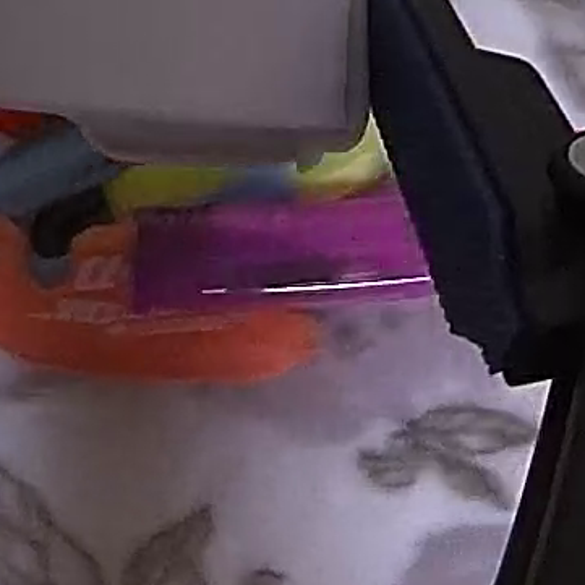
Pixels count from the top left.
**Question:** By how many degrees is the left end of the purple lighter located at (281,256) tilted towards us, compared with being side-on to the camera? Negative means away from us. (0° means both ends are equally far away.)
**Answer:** 5

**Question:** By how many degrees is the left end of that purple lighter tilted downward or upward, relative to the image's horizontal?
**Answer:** 3 degrees downward

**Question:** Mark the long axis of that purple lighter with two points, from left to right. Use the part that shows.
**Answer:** (132,260) and (429,243)

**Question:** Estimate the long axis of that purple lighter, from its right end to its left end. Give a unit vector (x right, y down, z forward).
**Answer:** x=-0.99, y=0.04, z=-0.10

